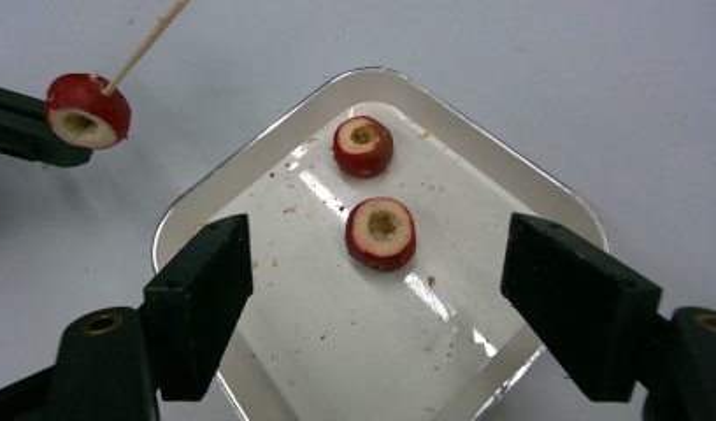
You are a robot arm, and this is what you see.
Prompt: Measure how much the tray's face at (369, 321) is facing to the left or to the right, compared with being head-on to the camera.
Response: 6° to the left.

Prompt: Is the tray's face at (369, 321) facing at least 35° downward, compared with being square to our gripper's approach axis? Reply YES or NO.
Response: NO

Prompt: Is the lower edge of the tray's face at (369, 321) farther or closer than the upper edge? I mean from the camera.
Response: Closer.

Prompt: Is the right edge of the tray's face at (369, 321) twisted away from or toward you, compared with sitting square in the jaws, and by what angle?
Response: 11° toward me.

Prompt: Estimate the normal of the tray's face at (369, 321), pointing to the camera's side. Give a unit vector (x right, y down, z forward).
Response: [-0.14, -0.42, -0.90]

